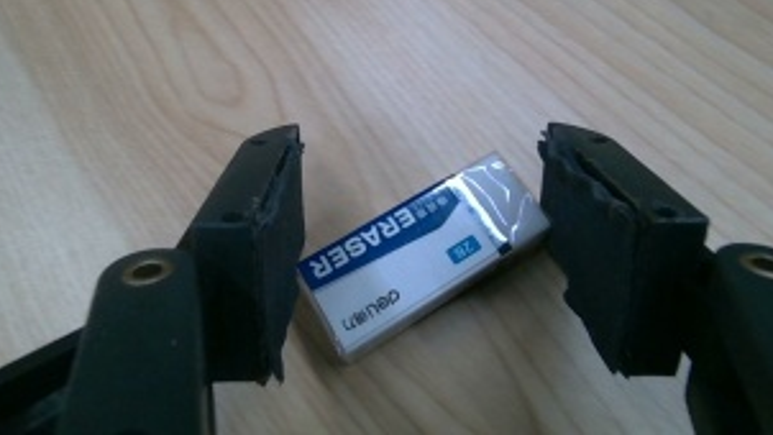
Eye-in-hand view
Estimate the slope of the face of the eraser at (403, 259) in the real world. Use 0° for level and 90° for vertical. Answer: 9 degrees
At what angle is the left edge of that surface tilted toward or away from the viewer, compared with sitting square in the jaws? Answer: 2 degrees toward the viewer
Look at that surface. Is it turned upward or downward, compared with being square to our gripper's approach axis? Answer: upward
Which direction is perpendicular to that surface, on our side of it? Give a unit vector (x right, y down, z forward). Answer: [0.06, -0.21, -0.98]
